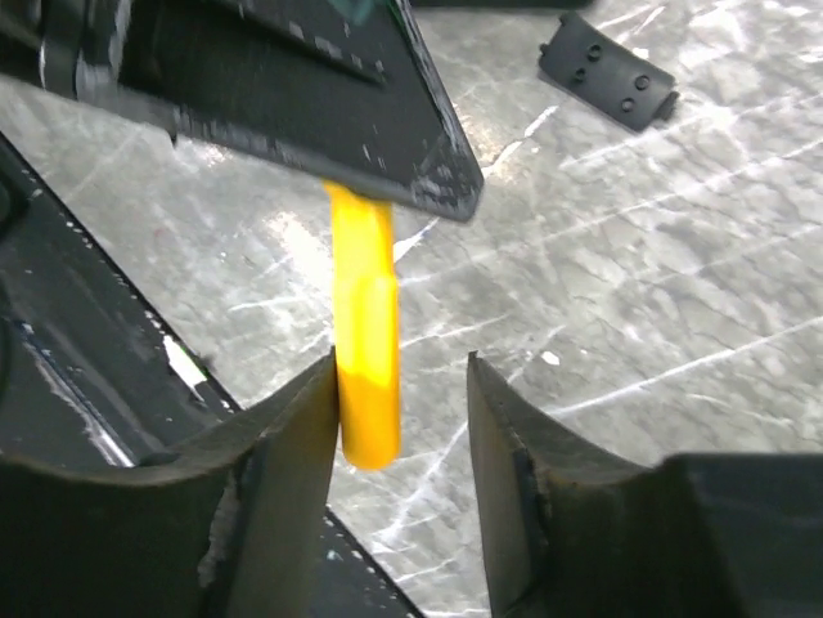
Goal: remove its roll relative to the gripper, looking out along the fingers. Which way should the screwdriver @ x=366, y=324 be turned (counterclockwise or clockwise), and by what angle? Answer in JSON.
{"turn": "CW", "degrees": 3}

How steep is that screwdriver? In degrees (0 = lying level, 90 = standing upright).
9°

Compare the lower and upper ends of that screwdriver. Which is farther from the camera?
the lower end

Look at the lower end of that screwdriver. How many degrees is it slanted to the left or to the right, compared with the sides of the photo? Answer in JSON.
{"direction": "right", "degrees": 4}

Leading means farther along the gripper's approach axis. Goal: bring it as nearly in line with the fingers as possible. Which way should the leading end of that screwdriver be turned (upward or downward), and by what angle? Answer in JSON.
{"turn": "down", "degrees": 52}

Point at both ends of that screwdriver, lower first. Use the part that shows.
x=376, y=469 and x=357, y=182

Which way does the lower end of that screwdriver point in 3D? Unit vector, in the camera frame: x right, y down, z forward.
x=0.04, y=0.98, z=0.21

